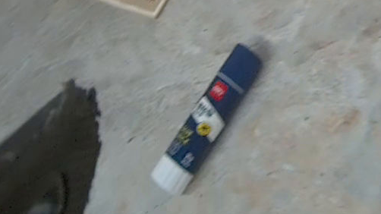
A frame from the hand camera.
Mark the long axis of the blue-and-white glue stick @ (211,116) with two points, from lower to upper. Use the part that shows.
(164,190) and (252,50)
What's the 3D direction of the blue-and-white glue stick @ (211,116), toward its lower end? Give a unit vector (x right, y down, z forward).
x=-0.58, y=0.81, z=-0.02
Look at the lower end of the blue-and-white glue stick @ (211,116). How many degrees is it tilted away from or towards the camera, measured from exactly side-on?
1° towards the camera
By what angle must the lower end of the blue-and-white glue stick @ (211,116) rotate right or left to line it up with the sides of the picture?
turn it 32° right
